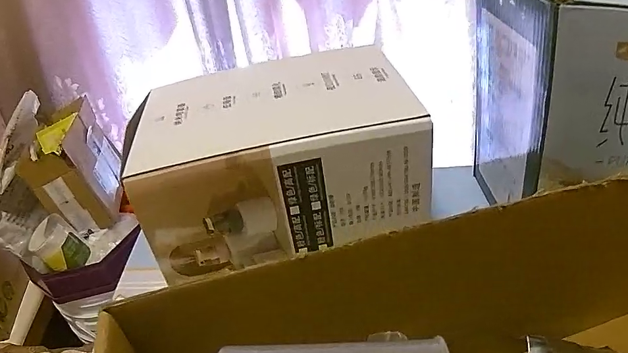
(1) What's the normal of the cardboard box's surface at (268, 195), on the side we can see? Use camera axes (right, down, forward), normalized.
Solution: x=0.14, y=0.52, z=-0.85
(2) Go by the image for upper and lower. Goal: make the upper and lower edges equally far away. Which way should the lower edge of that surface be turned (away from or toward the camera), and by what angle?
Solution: Turn it 33 deg toward the camera.
